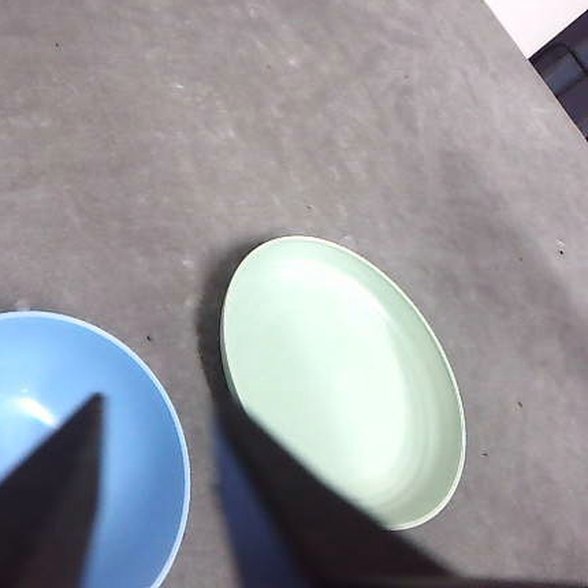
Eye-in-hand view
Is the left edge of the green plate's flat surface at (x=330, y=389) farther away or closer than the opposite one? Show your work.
Normal (right, down, forward): [0.61, -0.43, -0.66]
Result: Closer.
